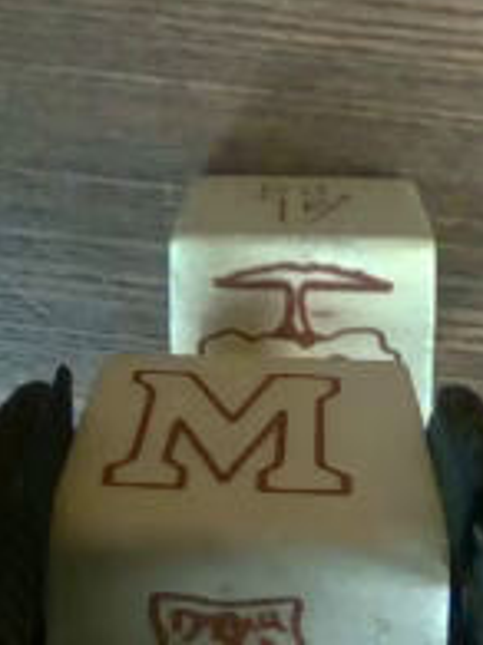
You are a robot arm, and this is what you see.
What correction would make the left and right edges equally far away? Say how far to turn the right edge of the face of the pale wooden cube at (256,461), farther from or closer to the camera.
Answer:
turn it 1° closer to the camera
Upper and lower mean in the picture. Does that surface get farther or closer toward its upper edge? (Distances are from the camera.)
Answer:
farther
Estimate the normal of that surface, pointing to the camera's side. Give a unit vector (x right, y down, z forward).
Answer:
(0.00, -0.82, -0.57)
